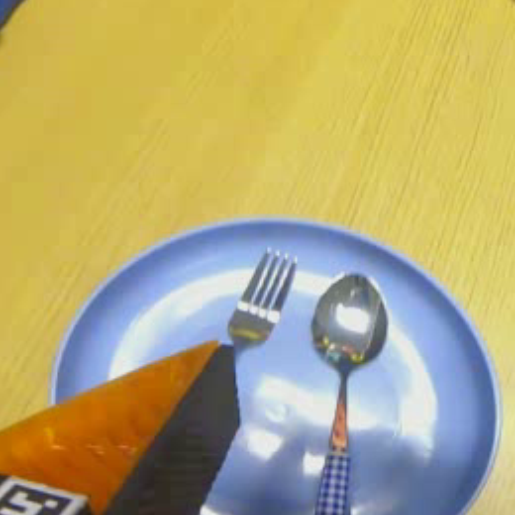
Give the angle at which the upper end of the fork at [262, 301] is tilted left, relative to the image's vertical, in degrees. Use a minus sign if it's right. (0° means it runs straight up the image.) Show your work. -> Ends: upper [283, 253]; lower [241, 348]
Result: -24
